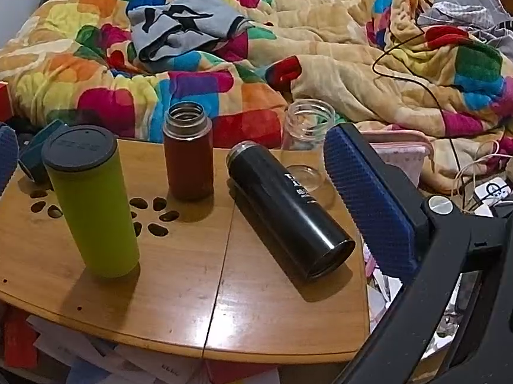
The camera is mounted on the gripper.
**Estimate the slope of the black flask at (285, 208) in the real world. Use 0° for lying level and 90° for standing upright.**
0 degrees

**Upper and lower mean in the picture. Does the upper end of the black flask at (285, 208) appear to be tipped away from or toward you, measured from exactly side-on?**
away

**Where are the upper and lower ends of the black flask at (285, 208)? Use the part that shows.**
(233, 147) and (337, 267)

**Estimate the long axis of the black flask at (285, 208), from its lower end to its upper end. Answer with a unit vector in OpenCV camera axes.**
[-0.50, -0.63, 0.59]

